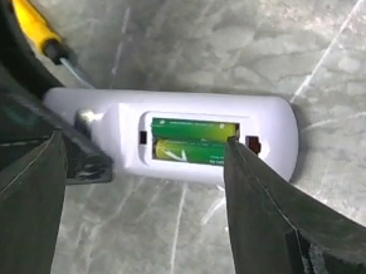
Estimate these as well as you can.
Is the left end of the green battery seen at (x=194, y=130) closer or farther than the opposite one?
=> Farther
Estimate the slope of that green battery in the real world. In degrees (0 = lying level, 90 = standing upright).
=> 21 degrees
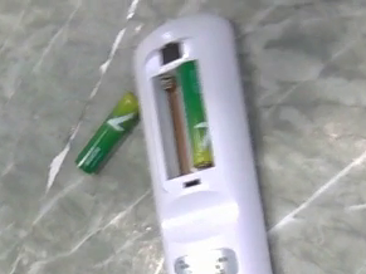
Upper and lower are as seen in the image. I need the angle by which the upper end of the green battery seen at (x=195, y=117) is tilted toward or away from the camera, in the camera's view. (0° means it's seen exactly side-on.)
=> 23 degrees away
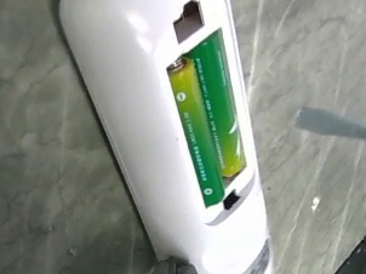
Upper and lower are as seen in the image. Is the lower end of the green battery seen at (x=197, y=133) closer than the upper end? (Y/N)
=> N
